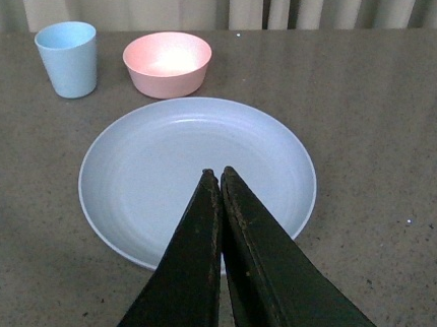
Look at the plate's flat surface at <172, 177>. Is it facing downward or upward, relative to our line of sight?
Upward.
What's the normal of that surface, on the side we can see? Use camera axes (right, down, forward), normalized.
x=0.06, y=-0.69, z=-0.72
